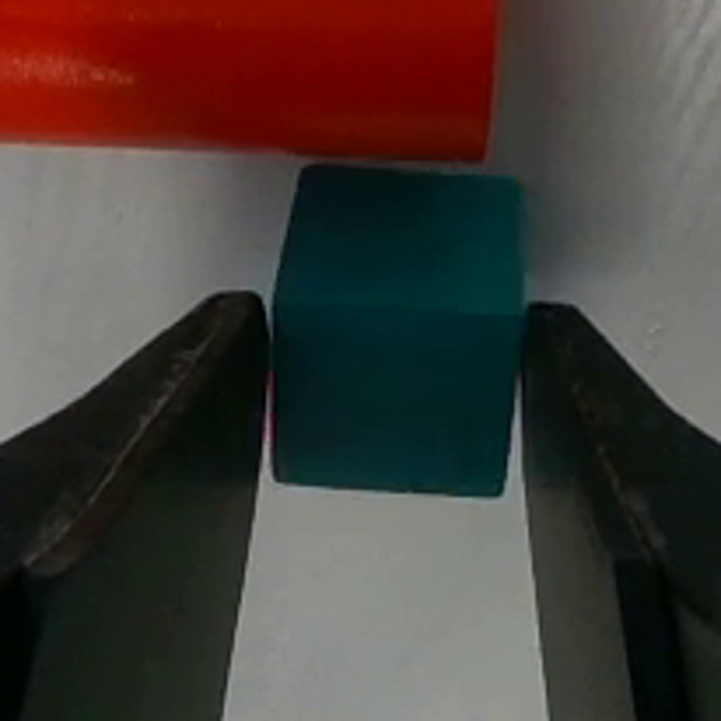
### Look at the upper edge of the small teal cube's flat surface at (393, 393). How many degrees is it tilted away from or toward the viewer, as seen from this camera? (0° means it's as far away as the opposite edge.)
Toward by 42 degrees

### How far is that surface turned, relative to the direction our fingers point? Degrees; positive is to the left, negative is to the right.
-1

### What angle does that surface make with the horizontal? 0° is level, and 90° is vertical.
2 degrees

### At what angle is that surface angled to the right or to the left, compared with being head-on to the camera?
Left by 2 degrees

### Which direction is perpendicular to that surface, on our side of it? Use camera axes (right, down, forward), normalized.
[-0.04, 0.65, -0.75]

